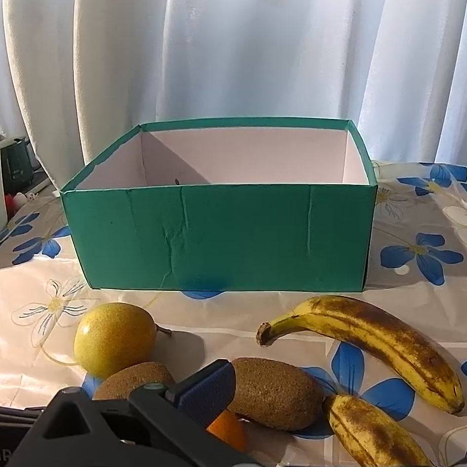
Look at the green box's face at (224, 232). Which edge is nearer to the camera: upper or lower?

upper

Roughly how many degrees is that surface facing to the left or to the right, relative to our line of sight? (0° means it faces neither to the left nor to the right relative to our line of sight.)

left by 11°

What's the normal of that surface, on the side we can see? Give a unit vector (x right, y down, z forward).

(-0.14, 0.52, -0.84)

